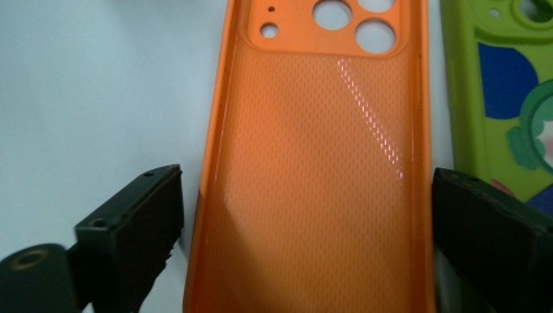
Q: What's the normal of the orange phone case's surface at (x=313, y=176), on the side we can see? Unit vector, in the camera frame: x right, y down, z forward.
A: (-0.05, -0.23, -0.97)
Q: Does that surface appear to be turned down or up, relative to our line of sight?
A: up
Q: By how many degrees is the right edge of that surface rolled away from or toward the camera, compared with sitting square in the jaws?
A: 3 degrees toward
